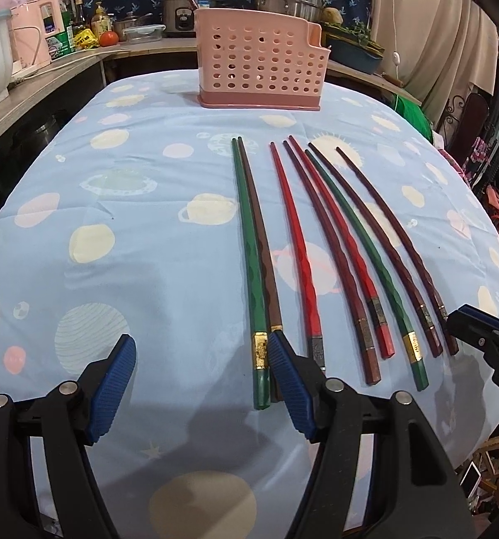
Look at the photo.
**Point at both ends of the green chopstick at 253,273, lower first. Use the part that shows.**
262,409 and 234,138

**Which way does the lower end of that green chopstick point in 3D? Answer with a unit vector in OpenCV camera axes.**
[0.08, 0.84, -0.54]

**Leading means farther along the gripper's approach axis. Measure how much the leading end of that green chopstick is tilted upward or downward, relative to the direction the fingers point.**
upward by 41°

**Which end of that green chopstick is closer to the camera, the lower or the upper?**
the lower end

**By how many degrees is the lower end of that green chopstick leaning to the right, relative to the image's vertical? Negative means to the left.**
6

